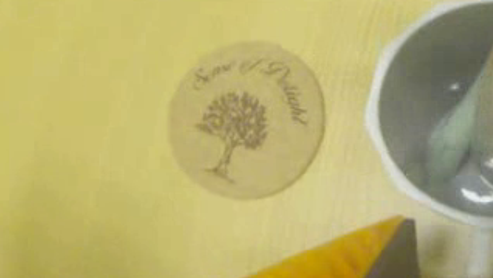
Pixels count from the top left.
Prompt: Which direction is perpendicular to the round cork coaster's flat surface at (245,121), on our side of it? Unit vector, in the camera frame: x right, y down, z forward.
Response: (-0.45, -0.21, -0.87)

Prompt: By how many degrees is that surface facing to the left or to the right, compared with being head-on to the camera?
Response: 27 degrees to the left

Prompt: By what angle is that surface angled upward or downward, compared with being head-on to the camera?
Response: 16 degrees upward

